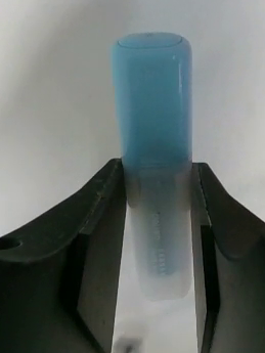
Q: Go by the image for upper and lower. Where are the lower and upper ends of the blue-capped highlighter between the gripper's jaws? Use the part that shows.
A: (165, 298) and (149, 33)
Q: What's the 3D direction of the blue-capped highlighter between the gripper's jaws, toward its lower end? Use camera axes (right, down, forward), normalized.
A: x=0.09, y=0.78, z=0.62
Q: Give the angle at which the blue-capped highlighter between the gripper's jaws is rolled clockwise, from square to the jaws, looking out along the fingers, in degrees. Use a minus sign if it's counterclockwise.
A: -1
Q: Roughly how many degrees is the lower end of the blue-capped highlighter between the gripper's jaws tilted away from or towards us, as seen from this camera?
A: 41° away from us
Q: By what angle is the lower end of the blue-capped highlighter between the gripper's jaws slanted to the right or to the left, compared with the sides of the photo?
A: 4° to the right
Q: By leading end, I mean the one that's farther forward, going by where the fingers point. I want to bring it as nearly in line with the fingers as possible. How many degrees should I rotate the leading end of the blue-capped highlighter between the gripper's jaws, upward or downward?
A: Turn it 71° downward
